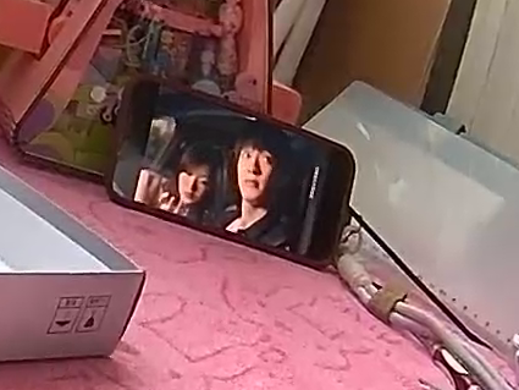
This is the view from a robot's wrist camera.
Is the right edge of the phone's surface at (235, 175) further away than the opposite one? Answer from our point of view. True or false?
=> True.
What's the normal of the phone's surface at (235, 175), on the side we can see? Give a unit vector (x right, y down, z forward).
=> (0.41, -0.03, -0.91)
